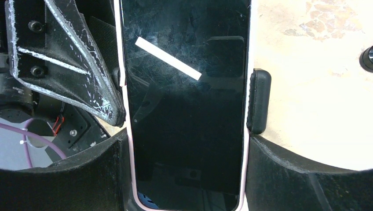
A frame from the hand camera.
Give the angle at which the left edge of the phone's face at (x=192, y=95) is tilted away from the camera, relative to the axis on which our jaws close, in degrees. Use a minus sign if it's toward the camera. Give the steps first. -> Normal (right, down, forward): [-0.13, 0.17, -0.98]
Line between the fingertips: [1.00, 0.00, -0.02]
Result: 7
